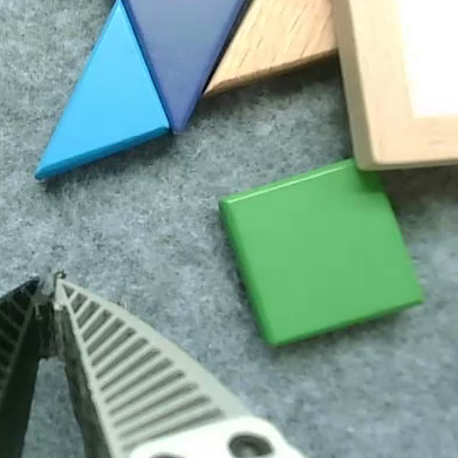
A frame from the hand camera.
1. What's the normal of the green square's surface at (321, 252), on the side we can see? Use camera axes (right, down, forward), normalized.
x=0.20, y=-0.06, z=-0.98
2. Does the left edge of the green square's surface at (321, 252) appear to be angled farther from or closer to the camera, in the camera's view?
Closer.
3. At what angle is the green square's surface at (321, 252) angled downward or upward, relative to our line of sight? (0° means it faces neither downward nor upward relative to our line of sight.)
1 deg up.
